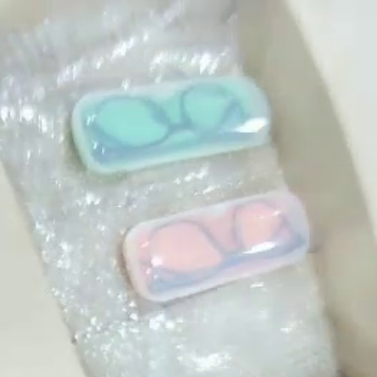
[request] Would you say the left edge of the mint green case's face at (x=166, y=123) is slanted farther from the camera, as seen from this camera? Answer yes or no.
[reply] No
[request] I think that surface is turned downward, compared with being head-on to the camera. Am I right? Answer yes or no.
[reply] No
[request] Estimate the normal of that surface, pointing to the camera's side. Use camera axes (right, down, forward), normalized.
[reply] (0.39, -0.15, -0.91)
